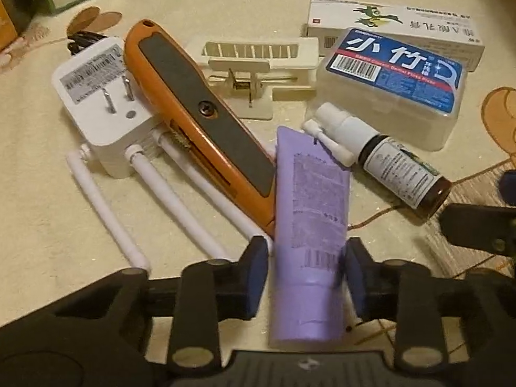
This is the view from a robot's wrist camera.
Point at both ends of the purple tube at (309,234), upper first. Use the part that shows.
(313,126) and (306,341)
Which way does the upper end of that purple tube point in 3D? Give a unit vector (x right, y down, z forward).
[0.11, -0.79, 0.60]
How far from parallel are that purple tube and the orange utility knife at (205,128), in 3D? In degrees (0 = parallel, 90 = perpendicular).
55°
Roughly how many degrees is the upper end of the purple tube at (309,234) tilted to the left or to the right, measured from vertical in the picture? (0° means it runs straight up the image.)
2° to the right
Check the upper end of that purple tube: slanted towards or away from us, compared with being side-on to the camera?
away from us
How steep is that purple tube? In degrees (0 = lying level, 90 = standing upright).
8°
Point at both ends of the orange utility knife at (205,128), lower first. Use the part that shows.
(284,225) and (131,28)
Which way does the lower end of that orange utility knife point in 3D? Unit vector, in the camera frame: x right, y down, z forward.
[0.63, 0.77, -0.06]
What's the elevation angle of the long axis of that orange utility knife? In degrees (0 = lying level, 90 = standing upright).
23°
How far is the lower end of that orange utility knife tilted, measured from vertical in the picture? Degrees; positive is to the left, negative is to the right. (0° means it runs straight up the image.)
-38
